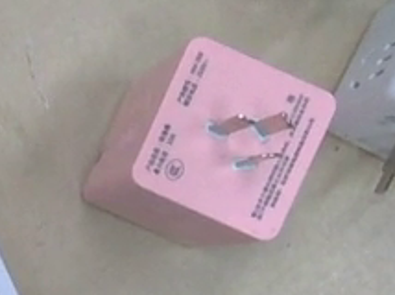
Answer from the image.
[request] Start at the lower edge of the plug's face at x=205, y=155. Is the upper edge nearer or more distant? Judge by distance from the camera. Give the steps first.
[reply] Normal (right, down, forward): (0.40, -0.16, -0.90)
Result: More distant
